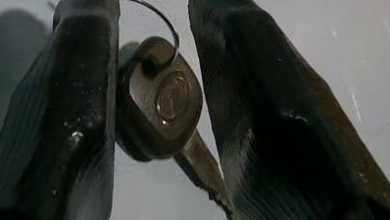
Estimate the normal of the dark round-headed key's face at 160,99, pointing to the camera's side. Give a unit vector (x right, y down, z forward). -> (0.68, -0.06, -0.73)
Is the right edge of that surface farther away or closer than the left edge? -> farther away
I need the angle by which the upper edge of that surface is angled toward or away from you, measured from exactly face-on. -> 5° away
